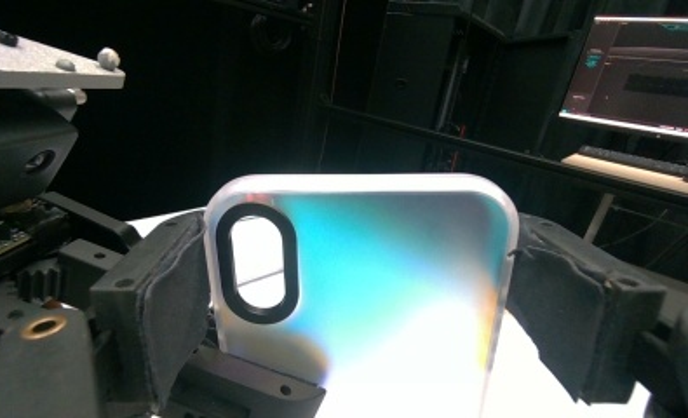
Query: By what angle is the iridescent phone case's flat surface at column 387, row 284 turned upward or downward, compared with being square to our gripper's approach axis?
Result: 1° up
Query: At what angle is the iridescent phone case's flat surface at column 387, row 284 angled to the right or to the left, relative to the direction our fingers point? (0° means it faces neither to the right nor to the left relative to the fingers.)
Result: 3° left
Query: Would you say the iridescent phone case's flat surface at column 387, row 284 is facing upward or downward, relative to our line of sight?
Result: Down
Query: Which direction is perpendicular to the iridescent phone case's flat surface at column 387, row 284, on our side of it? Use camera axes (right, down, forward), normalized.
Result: (0.02, 0.29, -0.96)
